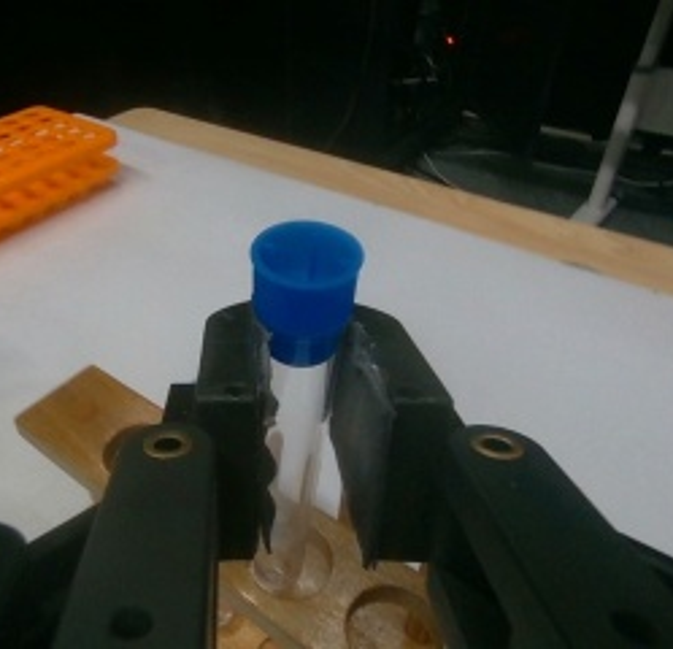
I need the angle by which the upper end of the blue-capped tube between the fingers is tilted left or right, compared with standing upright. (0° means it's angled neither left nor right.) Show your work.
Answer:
Ends: upper [306, 222]; lower [287, 595]
Axis, lower to upper (right, down, forward): [0.08, -0.78, -0.62]
Up: [0.04, -0.77, -0.64]
Result: 2° right
